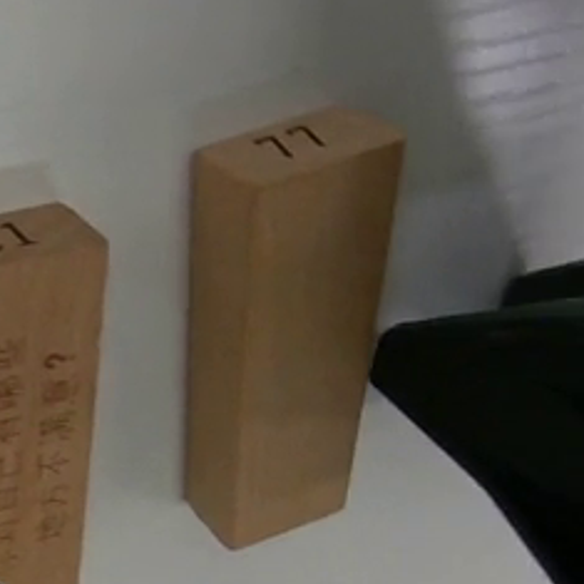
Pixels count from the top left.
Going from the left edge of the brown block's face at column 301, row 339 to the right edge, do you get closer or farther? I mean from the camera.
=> farther
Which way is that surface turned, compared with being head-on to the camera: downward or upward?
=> down
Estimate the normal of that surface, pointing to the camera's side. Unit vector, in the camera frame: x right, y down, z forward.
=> x=0.60, y=0.48, z=-0.64
